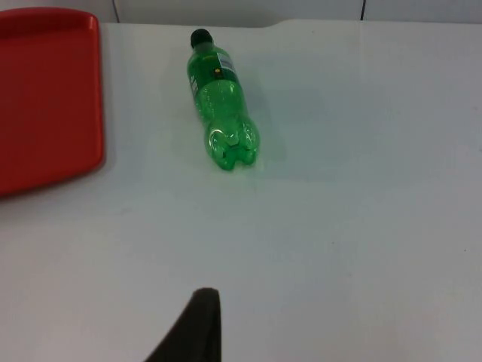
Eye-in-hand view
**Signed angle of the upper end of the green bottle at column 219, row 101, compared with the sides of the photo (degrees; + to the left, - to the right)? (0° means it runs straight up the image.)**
16

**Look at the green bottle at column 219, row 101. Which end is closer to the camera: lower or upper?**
Lower.

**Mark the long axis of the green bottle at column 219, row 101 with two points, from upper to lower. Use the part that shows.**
column 199, row 29 and column 239, row 167

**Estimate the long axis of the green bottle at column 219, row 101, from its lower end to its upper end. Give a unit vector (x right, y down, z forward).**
(-0.23, -0.79, 0.57)

